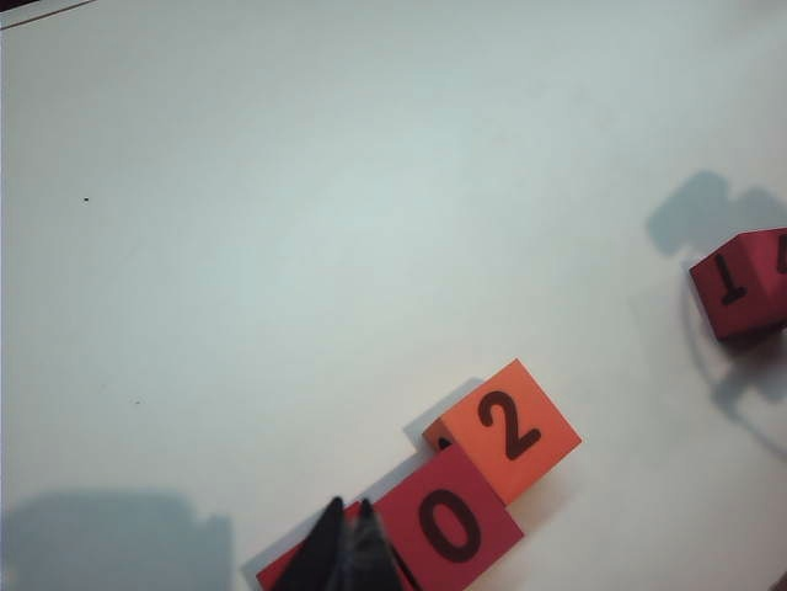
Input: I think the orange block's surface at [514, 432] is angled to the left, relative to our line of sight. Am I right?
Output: no
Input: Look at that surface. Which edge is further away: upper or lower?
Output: the upper edge
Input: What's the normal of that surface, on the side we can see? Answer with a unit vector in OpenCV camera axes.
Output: [0.12, -0.39, -0.91]
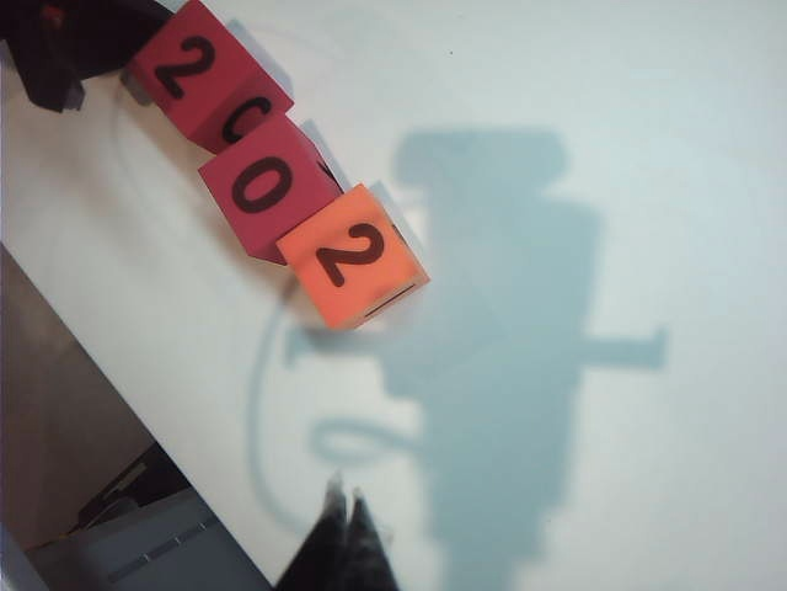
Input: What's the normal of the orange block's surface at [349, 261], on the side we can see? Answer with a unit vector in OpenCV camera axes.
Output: [-0.17, -0.03, -0.98]
